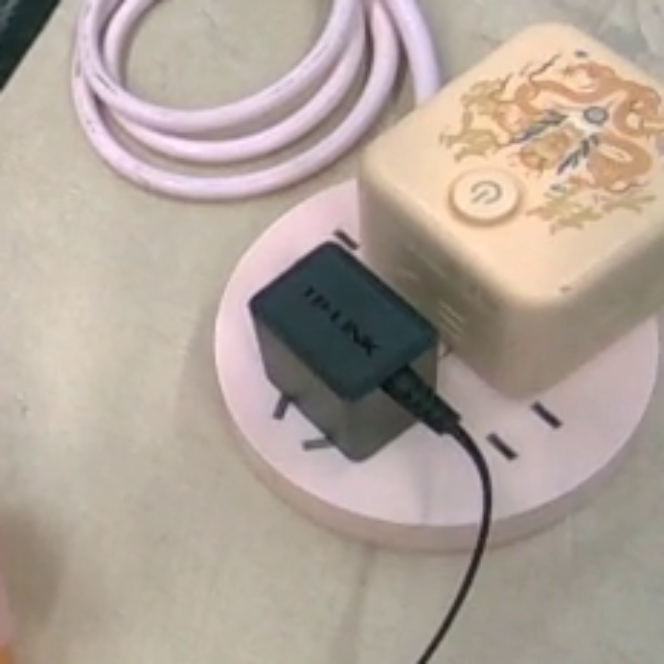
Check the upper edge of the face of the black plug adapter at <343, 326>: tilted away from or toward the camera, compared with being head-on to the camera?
Away.
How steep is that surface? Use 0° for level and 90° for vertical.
0 degrees.
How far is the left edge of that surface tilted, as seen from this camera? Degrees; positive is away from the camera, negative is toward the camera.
2
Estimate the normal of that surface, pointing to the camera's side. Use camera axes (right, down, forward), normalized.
x=-0.04, y=-0.36, z=-0.93
